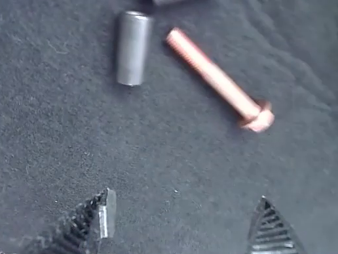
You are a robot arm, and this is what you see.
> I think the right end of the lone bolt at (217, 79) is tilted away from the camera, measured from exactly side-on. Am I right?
Yes
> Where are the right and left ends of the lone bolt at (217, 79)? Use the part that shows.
(267, 128) and (169, 31)
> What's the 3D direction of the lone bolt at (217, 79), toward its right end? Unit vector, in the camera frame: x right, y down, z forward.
(0.71, 0.64, 0.28)
